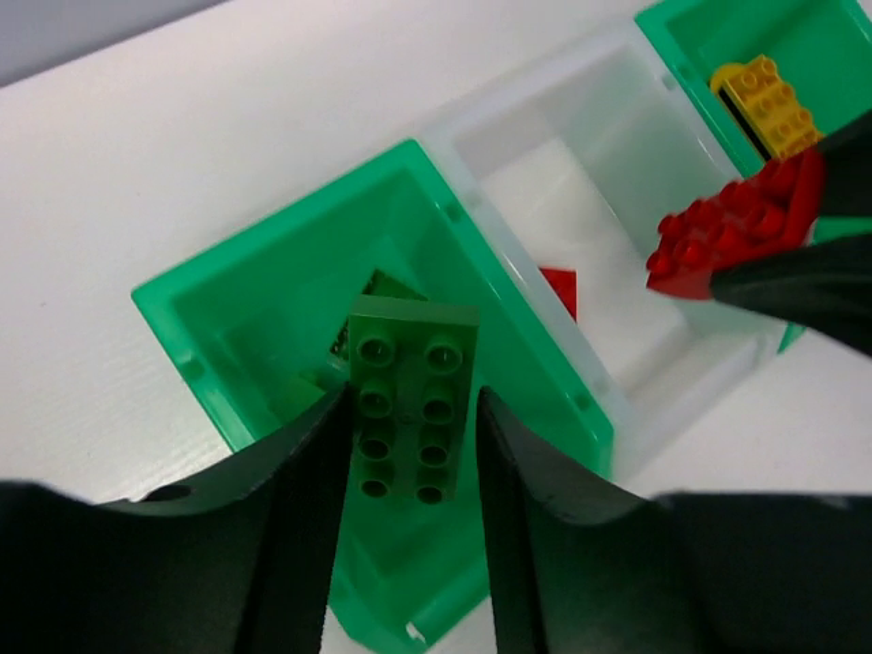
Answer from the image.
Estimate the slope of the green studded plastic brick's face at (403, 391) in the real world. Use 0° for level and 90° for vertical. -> 43°
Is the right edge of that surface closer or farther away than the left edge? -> closer
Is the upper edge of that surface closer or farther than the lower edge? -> closer
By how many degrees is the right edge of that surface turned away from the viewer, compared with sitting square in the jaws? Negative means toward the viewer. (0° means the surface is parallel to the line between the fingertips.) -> -6
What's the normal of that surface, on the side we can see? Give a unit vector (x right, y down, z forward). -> x=-0.11, y=0.50, z=-0.86
